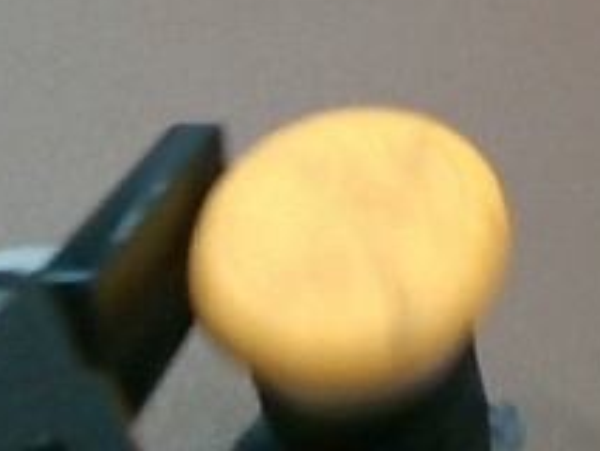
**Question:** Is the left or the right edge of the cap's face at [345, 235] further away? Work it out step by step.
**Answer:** Normal (right, down, forward): [-0.15, -0.60, -0.78]
Result: left

